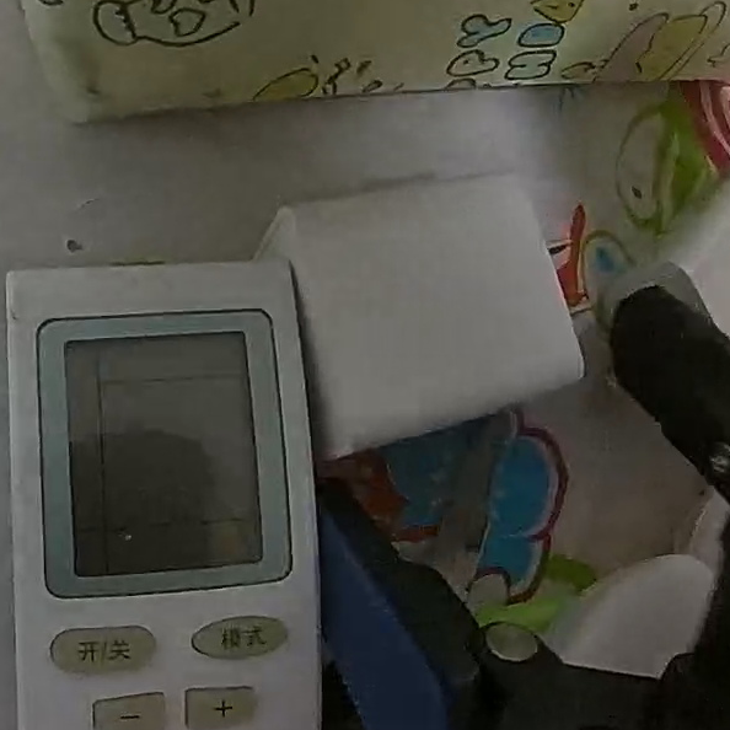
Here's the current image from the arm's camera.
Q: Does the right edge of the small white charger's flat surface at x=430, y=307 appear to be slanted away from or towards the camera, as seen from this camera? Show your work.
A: Normal (right, down, forward): x=0.35, y=-0.22, z=-0.91
Result: Away from the camera
